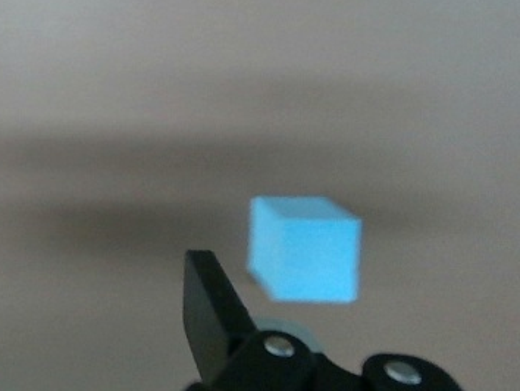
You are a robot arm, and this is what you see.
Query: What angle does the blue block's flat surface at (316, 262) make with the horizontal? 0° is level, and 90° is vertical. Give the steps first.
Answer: Normal (right, down, forward): (0.27, 0.15, -0.95)
Up: (0.32, 0.29, -0.90)
Result: 9°
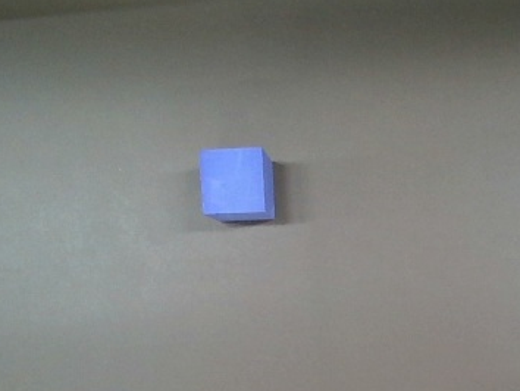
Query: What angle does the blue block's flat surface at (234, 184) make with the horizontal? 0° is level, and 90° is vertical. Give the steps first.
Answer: Normal (right, down, forward): (-0.14, -0.08, -0.99)
Up: (-0.17, -0.14, -0.98)
Result: 4°
